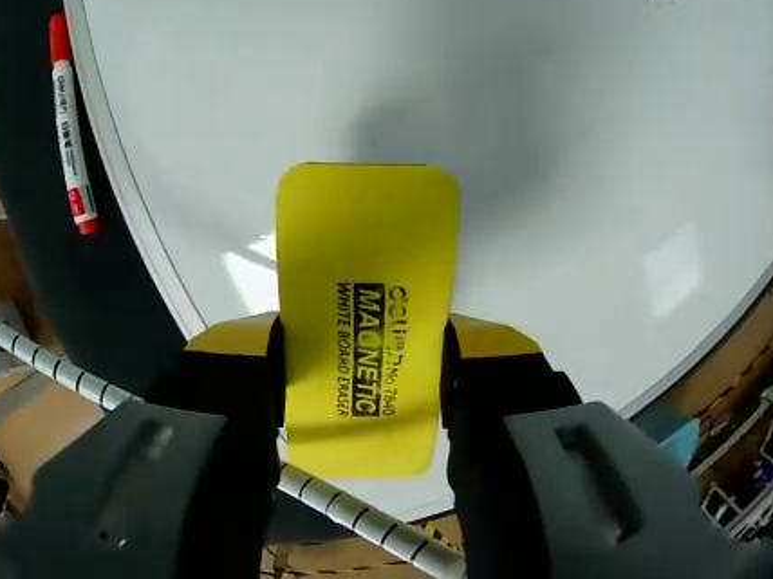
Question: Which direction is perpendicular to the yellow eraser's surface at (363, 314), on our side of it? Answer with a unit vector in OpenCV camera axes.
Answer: x=0.07, y=0.26, z=-0.96

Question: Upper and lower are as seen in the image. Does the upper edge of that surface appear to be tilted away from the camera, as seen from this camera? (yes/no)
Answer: no

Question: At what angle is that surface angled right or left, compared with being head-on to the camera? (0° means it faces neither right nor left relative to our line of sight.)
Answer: 1 deg right

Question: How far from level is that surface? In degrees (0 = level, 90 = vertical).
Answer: 6 deg

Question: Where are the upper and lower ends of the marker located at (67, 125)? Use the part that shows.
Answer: (61, 14) and (89, 234)

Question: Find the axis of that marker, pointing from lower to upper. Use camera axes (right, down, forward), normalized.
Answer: x=-0.27, y=-0.90, z=-0.33

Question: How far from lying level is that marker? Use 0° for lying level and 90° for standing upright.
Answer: 1 deg

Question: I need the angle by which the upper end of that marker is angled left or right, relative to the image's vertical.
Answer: 7 deg left

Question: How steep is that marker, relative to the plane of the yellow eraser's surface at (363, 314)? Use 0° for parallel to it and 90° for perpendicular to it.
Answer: 4 deg

